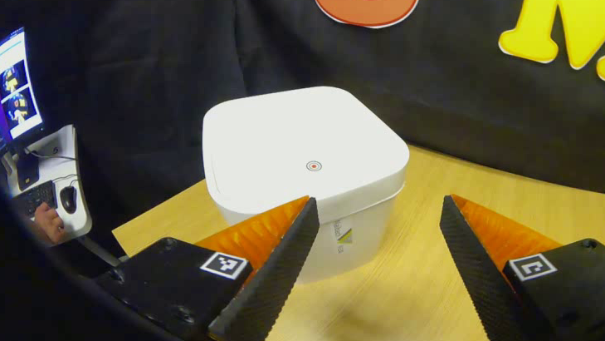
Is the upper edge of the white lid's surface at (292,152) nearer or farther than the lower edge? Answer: Farther.
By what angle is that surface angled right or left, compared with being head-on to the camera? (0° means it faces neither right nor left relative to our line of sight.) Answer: Left by 10 degrees.
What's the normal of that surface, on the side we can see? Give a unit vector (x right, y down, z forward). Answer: x=-0.11, y=-0.68, z=-0.73
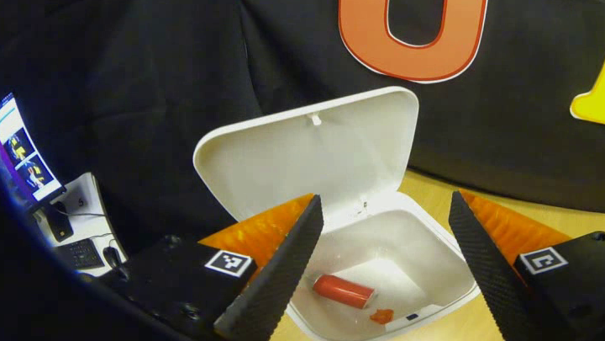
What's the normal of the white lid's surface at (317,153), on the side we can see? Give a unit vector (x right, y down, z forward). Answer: x=0.34, y=0.72, z=-0.60
